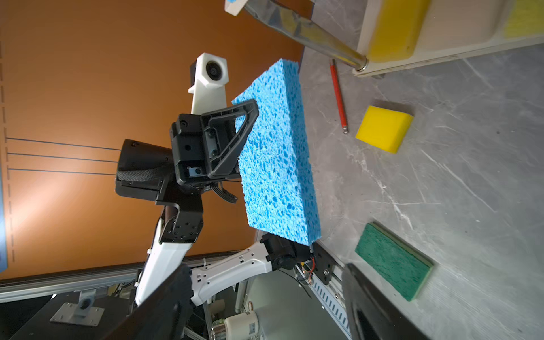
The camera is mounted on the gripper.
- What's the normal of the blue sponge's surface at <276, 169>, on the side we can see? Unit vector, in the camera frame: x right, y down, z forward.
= (-0.76, 0.16, -0.63)
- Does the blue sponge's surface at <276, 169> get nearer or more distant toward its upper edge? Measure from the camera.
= Nearer.
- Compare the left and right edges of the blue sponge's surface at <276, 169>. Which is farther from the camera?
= Left.
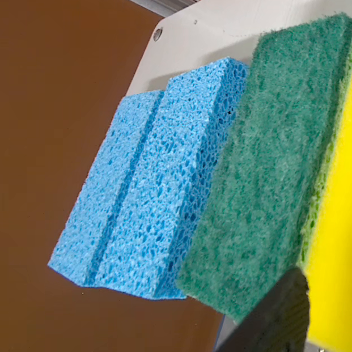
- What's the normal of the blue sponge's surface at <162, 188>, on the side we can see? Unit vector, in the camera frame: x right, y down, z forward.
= (-0.89, -0.26, -0.38)
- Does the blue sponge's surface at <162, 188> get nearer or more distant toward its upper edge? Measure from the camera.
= More distant.
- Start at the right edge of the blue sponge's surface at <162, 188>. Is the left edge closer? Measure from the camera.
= No.
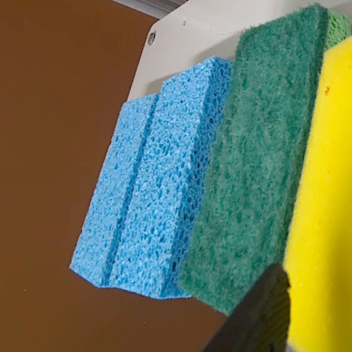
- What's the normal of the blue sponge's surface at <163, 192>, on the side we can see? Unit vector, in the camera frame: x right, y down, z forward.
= (-0.91, -0.20, -0.36)
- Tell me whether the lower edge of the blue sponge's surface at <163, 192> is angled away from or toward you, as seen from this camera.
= Toward.
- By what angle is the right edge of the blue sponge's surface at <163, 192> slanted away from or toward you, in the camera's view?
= Toward by 69°.
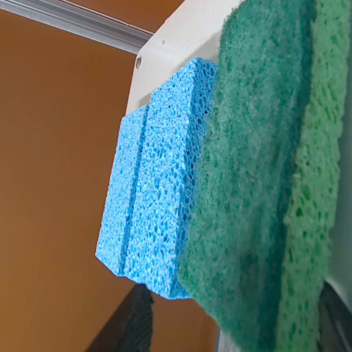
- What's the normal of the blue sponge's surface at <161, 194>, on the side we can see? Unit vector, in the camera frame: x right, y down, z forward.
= (-0.91, -0.15, -0.38)
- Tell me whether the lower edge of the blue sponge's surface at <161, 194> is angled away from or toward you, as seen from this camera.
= Toward.
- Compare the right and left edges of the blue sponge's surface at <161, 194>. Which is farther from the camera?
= Left.
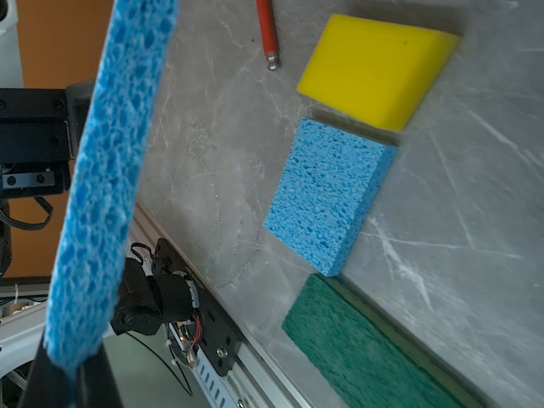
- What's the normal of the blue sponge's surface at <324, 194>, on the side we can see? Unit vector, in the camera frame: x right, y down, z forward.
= (-0.68, 0.01, -0.74)
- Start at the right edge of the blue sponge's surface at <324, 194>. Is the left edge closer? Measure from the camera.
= No.
